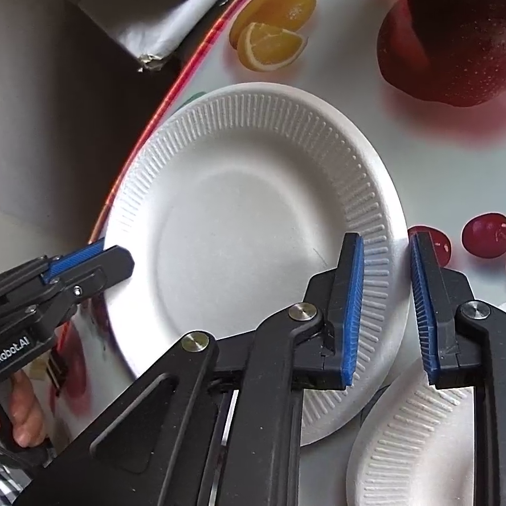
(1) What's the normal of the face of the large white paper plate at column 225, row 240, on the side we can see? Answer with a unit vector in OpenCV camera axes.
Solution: x=-0.56, y=-0.09, z=-0.82
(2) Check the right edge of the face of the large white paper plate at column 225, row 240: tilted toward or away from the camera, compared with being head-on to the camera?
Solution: toward
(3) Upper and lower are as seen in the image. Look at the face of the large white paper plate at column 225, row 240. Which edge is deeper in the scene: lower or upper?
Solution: upper
